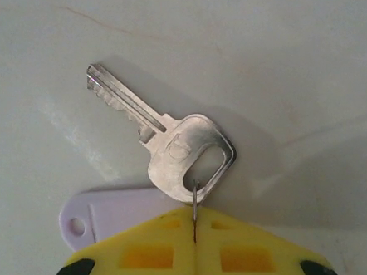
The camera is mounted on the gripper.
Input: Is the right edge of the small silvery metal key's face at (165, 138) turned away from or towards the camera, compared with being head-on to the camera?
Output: Towards.
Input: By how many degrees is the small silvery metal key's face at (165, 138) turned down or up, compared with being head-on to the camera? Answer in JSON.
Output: {"direction": "down", "degrees": 7}
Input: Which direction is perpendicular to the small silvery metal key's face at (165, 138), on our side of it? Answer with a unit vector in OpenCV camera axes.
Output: (-0.22, 0.12, -0.97)
